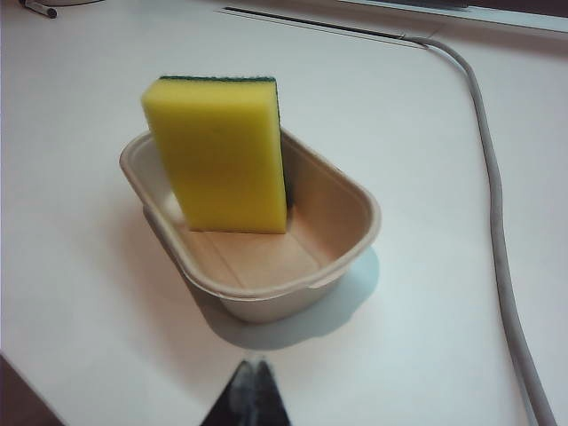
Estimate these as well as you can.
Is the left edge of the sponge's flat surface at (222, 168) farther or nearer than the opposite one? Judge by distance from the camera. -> Farther
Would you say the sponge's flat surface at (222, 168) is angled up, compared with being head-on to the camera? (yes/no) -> No
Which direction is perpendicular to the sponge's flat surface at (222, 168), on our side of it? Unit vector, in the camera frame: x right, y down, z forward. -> [-0.11, 0.72, -0.69]
